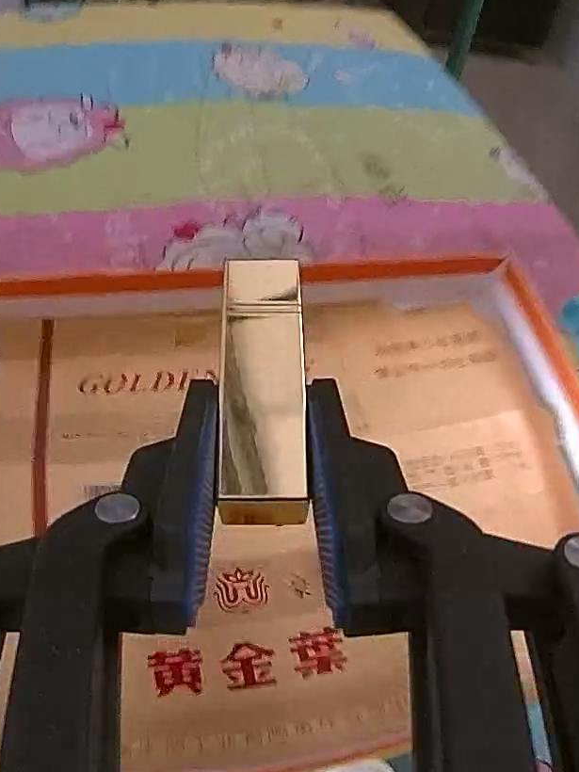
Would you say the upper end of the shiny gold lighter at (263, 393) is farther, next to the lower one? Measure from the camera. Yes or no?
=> yes
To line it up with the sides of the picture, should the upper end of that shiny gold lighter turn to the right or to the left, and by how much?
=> turn it to the right by 2 deg
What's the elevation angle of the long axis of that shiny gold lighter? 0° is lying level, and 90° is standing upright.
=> 13 deg
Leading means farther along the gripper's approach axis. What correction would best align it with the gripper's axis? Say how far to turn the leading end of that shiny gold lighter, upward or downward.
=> turn it downward by 41 deg
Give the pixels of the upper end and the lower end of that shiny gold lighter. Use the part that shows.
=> (259, 260) and (268, 526)
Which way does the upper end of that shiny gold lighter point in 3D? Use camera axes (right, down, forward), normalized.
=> [-0.05, -0.94, 0.33]
